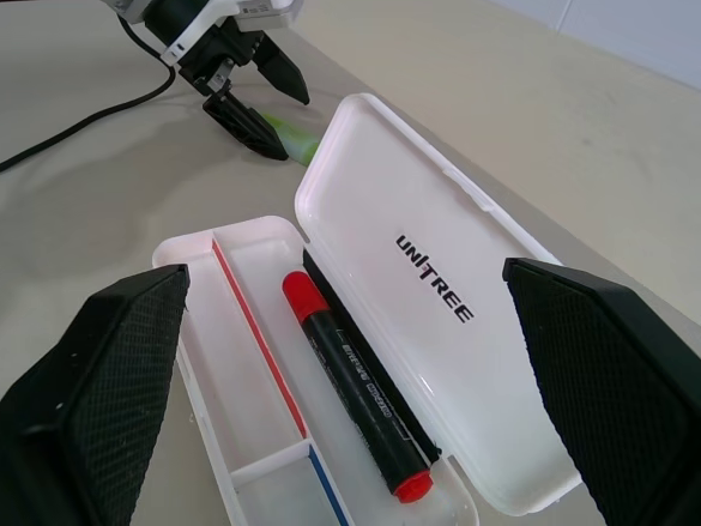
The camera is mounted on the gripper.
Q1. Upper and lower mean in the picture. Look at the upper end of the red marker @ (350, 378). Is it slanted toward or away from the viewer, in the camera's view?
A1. away from the viewer

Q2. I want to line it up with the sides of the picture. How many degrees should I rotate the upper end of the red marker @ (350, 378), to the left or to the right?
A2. turn it to the right by 31 degrees

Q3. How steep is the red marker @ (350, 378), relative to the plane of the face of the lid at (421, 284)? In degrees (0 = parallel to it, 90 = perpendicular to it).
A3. 2 degrees

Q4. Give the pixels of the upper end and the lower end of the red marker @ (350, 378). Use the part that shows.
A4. (288, 275) and (422, 497)

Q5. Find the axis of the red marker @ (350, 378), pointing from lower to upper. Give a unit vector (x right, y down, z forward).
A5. [-0.49, -0.68, 0.54]

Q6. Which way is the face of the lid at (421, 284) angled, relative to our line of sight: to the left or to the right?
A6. to the left

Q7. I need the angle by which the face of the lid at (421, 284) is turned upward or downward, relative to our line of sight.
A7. downward by 4 degrees

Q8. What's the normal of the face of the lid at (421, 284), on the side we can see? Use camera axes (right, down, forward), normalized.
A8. [-0.73, 0.03, -0.69]

